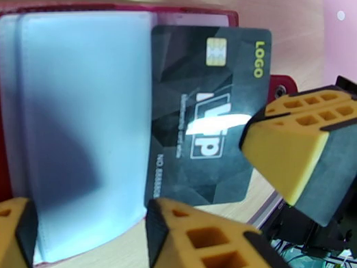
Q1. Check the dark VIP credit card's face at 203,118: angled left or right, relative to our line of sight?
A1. Right.

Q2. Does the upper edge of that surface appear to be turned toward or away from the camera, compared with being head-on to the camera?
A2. Toward.

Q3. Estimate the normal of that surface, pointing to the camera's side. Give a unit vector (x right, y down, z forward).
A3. x=0.14, y=0.34, z=-0.93

